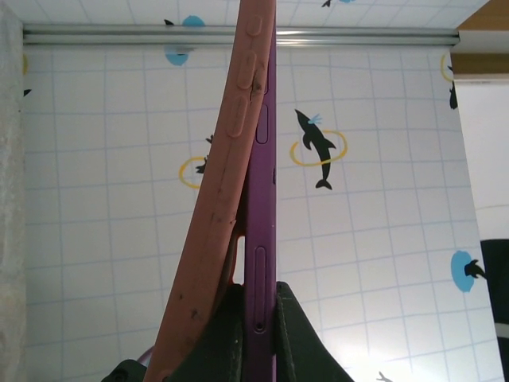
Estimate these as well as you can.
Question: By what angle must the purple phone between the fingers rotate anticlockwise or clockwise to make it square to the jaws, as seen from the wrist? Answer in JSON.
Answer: {"turn": "anticlockwise", "degrees": 5}

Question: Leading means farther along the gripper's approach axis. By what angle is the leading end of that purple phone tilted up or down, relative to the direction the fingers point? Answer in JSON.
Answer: {"direction": "up", "degrees": 53}

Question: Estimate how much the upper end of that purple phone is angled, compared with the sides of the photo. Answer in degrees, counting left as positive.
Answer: -3

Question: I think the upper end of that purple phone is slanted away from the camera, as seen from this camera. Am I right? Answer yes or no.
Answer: Yes.

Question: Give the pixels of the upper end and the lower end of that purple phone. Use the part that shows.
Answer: x=271, y=25 and x=252, y=381

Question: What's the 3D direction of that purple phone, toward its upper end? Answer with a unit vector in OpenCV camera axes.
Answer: (0.06, -0.98, 0.18)

